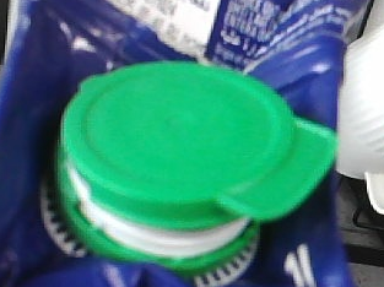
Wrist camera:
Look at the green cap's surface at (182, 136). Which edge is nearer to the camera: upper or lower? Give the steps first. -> Normal (right, down, forward): x=0.09, y=-0.69, z=-0.71
Result: lower
